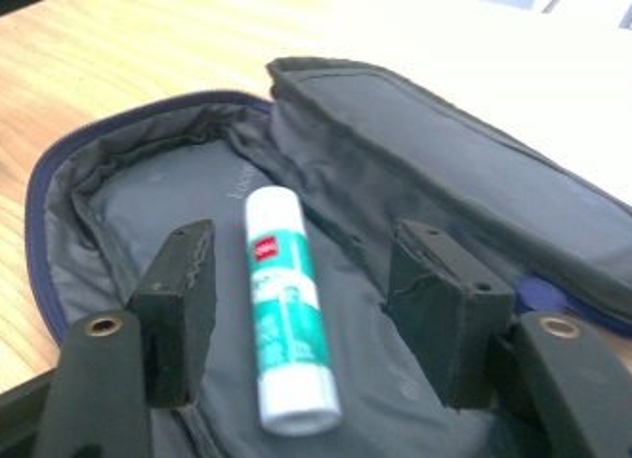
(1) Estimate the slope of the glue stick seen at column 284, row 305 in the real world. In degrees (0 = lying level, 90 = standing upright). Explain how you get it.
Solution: Ends: upper column 268, row 187; lower column 302, row 435
Axis, lower to upper (right, down, forward): x=-0.17, y=-0.76, z=0.63
Up: x=0.03, y=-0.65, z=-0.76
Result: 1 degree
